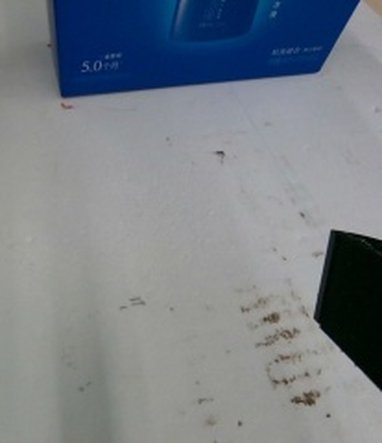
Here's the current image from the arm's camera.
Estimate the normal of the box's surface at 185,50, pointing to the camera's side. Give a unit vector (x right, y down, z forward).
x=0.29, y=0.81, z=-0.50
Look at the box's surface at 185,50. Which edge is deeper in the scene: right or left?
Right.
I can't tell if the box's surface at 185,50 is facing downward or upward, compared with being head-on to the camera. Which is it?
Down.
